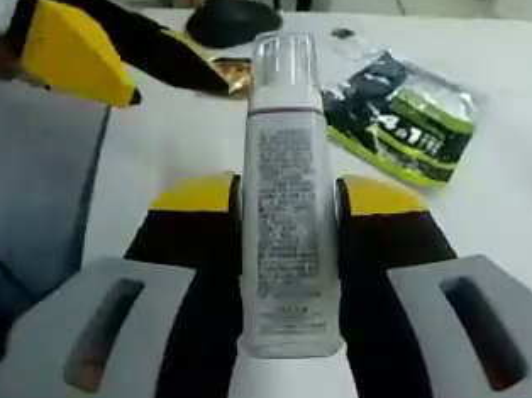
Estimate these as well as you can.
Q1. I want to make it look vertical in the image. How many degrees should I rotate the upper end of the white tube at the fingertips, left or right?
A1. turn it 2° right

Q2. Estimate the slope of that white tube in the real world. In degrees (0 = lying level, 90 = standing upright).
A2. 16°

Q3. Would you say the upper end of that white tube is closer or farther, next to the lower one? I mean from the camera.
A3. farther

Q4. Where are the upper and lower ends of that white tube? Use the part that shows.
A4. 282,34 and 291,358

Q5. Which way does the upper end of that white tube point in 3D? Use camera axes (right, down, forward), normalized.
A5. x=0.01, y=-0.94, z=0.34

